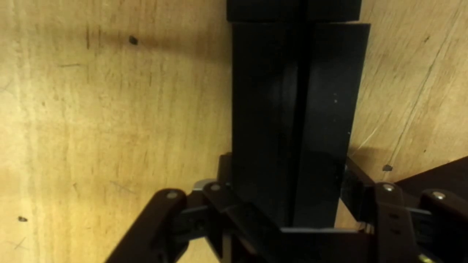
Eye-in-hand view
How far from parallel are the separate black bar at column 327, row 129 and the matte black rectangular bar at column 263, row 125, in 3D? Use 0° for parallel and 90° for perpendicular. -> 2°
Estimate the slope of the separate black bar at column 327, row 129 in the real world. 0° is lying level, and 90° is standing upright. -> 2°
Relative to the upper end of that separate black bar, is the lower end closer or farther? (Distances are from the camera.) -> farther
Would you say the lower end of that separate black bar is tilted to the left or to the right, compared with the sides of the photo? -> to the left
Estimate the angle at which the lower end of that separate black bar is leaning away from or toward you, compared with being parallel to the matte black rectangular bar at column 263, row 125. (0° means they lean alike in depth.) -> 0°
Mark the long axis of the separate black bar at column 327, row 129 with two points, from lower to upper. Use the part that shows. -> column 312, row 230 and column 343, row 23
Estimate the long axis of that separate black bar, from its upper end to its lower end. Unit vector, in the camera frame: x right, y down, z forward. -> x=-0.02, y=0.93, z=0.35
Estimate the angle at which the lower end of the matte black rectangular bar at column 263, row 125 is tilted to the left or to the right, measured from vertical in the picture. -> to the left by 1°
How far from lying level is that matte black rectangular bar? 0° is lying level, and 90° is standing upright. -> 1°
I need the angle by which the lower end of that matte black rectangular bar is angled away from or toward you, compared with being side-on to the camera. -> away from me by 21°
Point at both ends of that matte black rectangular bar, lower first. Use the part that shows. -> column 261, row 225 and column 265, row 22
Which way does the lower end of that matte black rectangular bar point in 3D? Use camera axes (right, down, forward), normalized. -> x=0.02, y=0.94, z=0.34
